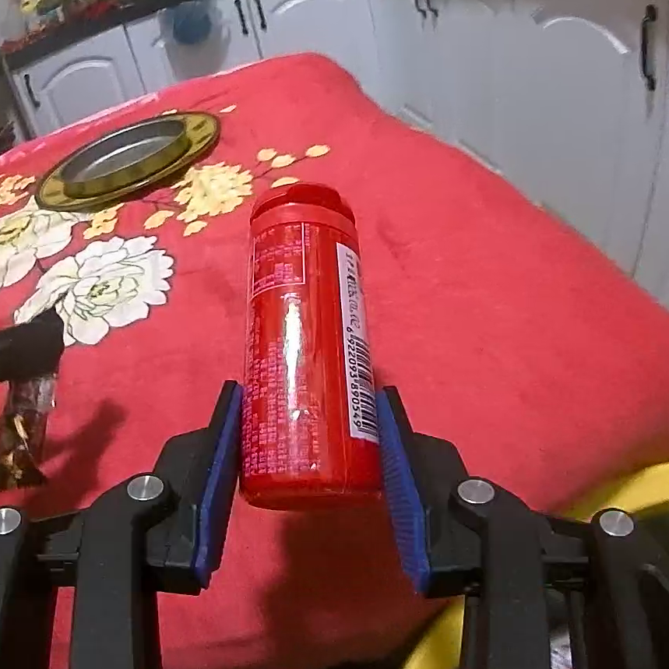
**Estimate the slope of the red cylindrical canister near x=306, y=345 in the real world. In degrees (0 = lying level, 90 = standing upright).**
14°

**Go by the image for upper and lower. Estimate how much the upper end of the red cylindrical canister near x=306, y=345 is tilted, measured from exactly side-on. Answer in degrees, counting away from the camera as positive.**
32

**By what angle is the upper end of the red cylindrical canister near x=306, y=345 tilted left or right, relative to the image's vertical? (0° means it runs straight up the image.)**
Left by 1°

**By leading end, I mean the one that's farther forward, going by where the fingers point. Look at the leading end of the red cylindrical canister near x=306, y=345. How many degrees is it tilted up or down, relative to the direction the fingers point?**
Up by 39°

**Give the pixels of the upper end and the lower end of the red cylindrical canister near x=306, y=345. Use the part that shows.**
x=303, y=182 and x=309, y=508

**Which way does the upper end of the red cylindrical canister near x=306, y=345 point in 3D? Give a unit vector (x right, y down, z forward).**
[-0.05, -0.87, 0.49]

